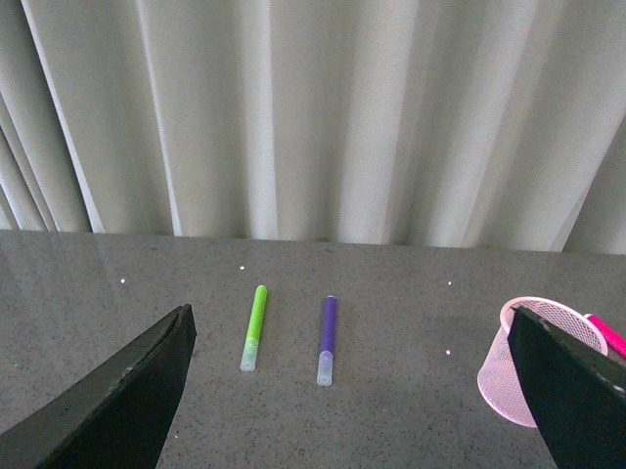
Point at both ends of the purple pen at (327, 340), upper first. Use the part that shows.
(331, 296) and (324, 385)
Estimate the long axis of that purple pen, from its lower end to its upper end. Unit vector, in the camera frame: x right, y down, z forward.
(0.09, -0.52, 0.85)
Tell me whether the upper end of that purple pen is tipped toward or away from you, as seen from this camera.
away
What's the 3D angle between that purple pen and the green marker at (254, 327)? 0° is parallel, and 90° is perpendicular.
5°
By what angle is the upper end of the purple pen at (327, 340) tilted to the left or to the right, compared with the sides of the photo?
right by 4°
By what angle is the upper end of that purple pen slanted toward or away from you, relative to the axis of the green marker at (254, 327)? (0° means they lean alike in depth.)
away by 3°
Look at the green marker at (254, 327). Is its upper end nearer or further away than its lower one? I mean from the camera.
further away
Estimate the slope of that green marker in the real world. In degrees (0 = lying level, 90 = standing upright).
4°
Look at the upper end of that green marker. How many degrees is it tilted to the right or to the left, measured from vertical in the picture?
right by 11°
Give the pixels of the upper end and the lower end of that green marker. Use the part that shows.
(262, 285) and (246, 371)
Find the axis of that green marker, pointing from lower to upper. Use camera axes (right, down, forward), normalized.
(0.02, -0.58, 0.82)
